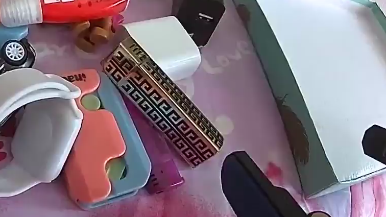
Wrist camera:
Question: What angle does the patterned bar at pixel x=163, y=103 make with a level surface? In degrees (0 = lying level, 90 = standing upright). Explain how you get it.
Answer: Ends: lower x=211, y=158; upper x=114, y=49
Axis, upper to lower (right, down, forward): [0.66, 0.74, 0.15]
Up: [0.43, -0.50, -0.76]
Result: 11 degrees

